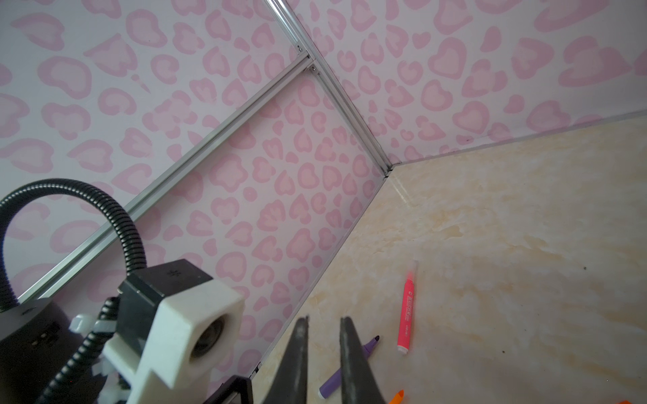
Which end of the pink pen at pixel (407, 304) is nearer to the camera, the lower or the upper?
lower

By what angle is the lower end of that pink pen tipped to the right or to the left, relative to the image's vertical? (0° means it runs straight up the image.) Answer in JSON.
{"direction": "left", "degrees": 6}

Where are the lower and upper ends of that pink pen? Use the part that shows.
(402, 354) and (412, 260)

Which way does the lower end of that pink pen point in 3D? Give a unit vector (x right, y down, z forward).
[-0.37, 0.59, -0.71]

